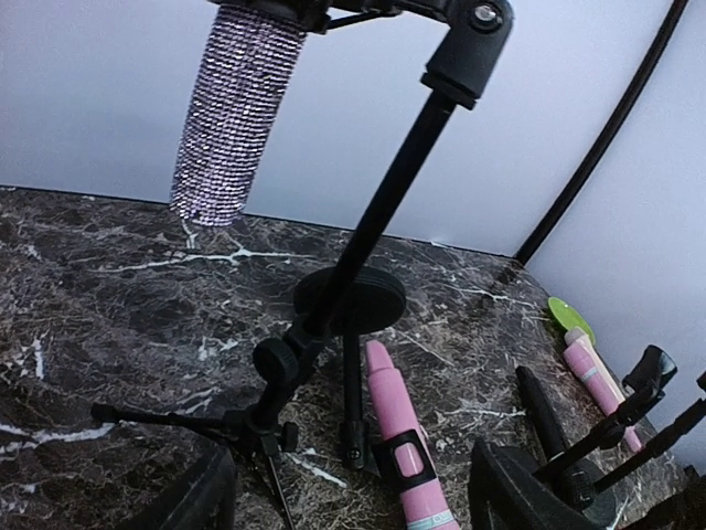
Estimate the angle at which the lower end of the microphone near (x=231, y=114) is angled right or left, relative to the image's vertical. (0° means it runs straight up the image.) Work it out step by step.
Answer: Ends: lower (x=205, y=225); upper (x=266, y=5)
Result: 16° left
